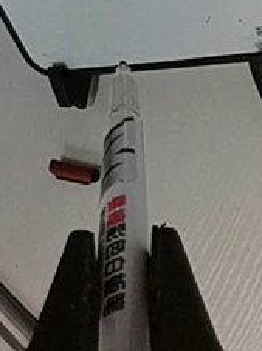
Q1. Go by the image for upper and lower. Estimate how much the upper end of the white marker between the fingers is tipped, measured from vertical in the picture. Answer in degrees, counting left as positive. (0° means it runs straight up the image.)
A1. 0

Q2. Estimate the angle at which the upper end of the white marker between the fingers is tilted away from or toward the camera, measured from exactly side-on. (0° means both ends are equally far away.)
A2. 55 degrees away

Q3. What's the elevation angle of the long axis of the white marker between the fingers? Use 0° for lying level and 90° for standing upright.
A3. 37 degrees

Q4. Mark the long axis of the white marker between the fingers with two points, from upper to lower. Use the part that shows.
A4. [125, 64] and [124, 350]

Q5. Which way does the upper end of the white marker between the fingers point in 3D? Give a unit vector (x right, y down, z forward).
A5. (-0.01, -0.60, 0.80)

